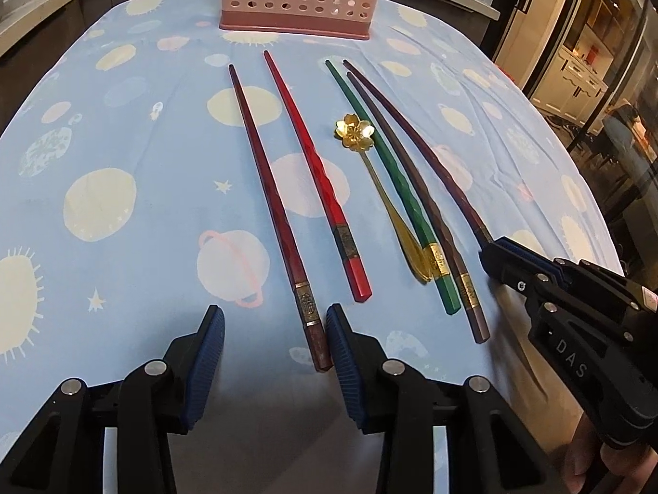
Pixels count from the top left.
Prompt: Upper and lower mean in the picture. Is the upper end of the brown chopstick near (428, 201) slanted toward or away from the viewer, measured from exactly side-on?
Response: away

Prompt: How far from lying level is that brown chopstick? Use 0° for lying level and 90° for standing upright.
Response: 0 degrees

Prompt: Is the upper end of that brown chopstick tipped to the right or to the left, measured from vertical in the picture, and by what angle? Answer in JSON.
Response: {"direction": "left", "degrees": 27}

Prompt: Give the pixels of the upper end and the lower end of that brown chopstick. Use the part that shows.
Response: (348, 72) and (483, 342)

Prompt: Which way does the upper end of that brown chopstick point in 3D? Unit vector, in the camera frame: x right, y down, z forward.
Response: x=-0.27, y=-0.88, z=0.40

